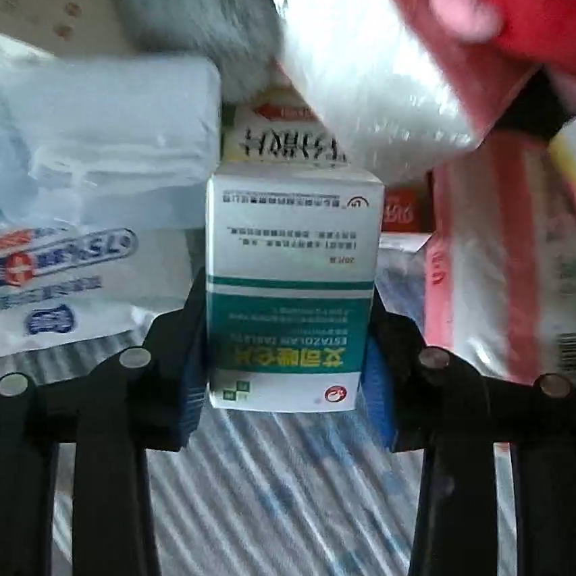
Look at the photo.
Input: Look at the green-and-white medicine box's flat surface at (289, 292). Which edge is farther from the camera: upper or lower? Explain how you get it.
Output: Normal (right, down, forward): x=0.01, y=0.38, z=-0.92
Result: lower
